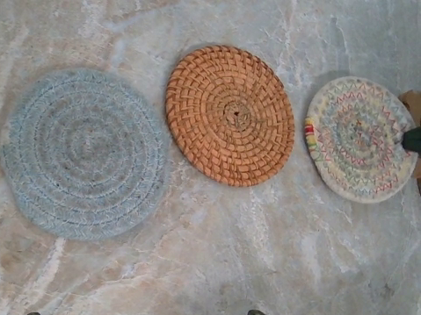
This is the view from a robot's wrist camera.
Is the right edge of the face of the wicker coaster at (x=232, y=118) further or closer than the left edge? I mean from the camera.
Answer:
Further
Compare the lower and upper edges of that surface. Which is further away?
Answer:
The upper edge
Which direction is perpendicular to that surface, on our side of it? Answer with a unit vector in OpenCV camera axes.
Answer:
[0.49, -0.28, -0.82]
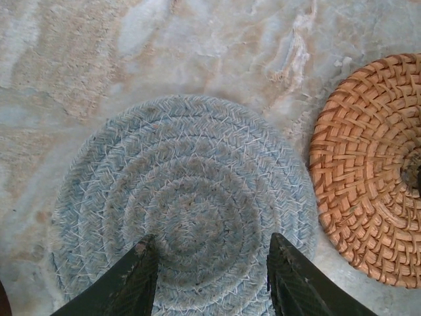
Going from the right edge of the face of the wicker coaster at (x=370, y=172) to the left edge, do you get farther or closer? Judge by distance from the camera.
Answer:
Closer
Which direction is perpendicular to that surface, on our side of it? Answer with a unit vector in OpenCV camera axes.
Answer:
[0.16, -0.01, -0.99]
